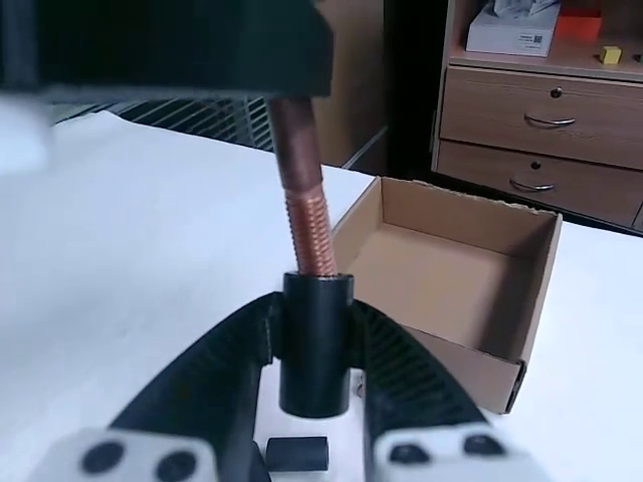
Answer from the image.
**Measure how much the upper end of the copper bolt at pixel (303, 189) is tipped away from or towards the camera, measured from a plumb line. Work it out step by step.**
Ends: upper (286, 97); lower (318, 277)
Axis, lower to upper (right, down, forward): (-0.15, -0.90, -0.41)
Up: (-0.09, -0.74, -0.67)
Result: 18 degrees away from the camera

